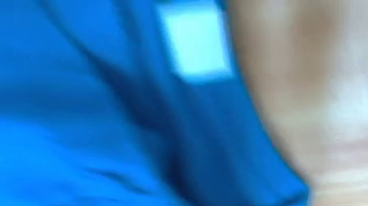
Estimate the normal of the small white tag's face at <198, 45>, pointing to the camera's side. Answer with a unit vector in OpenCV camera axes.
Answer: x=-0.18, y=0.39, z=-0.90
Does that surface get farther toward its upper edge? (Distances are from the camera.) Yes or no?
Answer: no
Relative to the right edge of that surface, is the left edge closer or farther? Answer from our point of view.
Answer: farther
